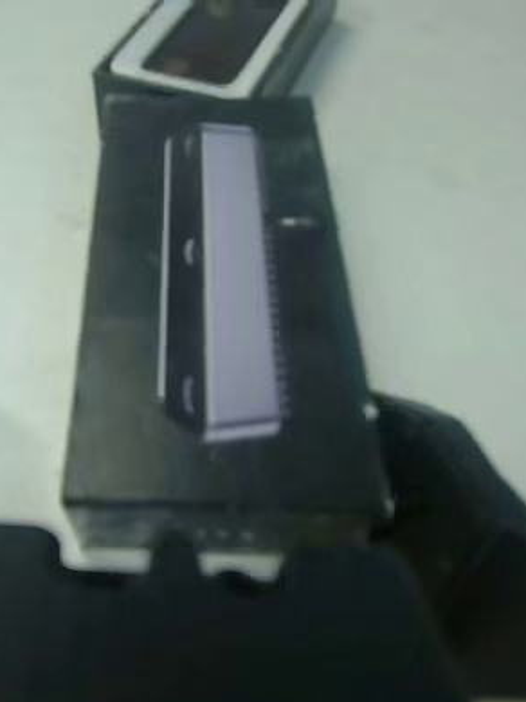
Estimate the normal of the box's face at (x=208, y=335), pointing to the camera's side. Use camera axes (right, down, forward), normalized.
(0.16, -0.61, -0.77)
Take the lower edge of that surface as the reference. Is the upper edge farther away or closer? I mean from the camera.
farther away
